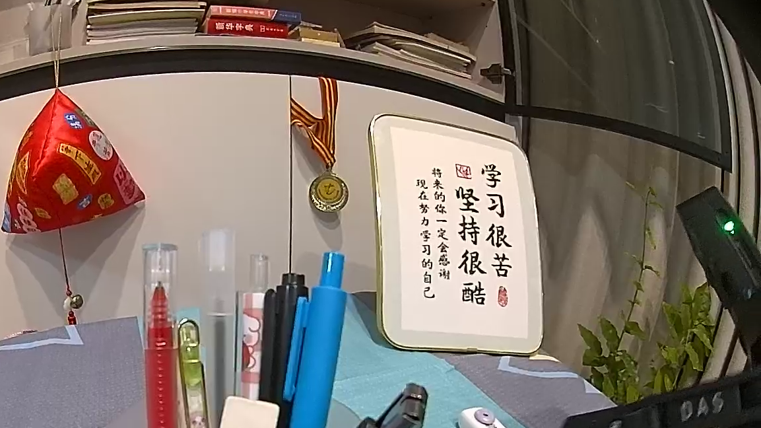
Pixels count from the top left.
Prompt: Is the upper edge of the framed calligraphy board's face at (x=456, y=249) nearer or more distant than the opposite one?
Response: more distant

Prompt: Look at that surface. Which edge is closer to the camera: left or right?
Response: left

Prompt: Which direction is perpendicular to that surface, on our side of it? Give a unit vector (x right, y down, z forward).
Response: [0.28, -0.29, -0.91]

